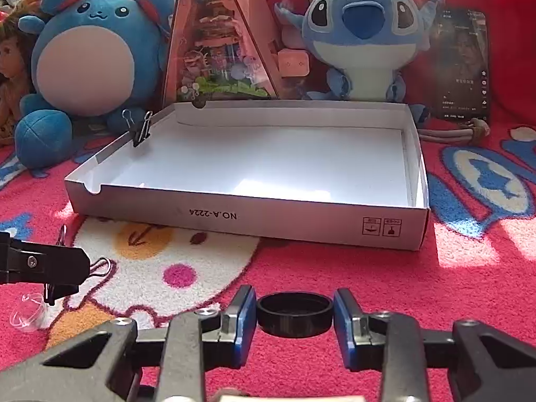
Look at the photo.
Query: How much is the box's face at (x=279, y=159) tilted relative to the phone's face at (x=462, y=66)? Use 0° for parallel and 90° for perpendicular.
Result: 66 degrees
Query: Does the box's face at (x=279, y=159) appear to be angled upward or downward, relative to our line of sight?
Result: upward
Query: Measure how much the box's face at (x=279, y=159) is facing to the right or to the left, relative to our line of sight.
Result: to the left by 7 degrees
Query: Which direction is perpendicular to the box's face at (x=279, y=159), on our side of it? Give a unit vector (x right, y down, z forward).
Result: x=-0.07, y=-0.84, z=-0.54
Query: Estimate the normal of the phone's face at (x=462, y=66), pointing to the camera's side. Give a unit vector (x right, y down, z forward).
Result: x=-0.22, y=0.16, z=-0.96
